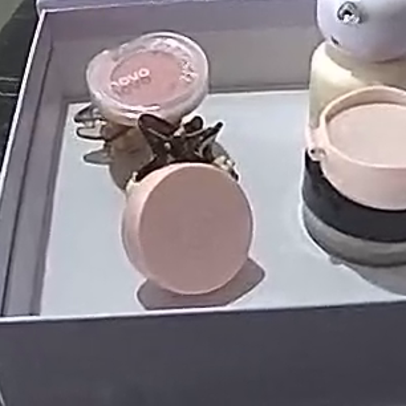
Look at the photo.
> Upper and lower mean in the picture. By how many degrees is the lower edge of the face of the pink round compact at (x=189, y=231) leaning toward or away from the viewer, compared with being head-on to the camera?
away by 6°
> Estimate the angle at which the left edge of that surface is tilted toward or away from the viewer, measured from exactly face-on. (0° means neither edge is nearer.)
toward by 24°
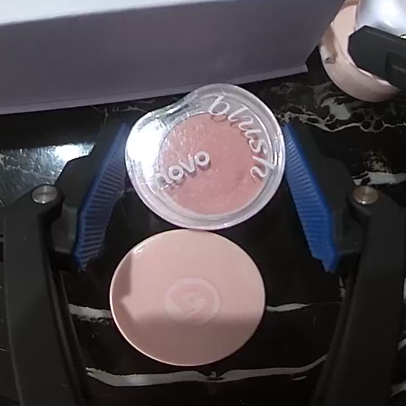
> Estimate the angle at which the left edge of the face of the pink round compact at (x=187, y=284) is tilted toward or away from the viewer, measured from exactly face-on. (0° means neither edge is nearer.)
toward by 10°
